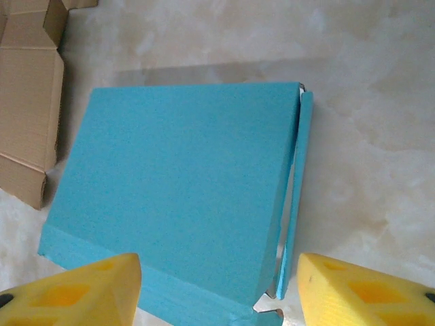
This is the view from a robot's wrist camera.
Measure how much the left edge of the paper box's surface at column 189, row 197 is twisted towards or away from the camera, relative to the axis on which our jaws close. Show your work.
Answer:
Normal (right, down, forward): [-0.43, -0.28, -0.86]
Line between the fingertips: [1.00, 0.00, 0.00]
Result: Away by 25 degrees.
